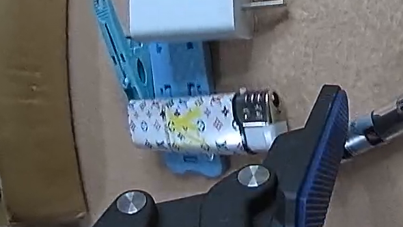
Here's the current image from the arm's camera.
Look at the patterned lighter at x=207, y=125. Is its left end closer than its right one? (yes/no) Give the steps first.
Ends: left x=128, y=130; right x=286, y=117
Axis, right to left (right, down, forward): x=-0.74, y=0.10, z=0.66
Result: no
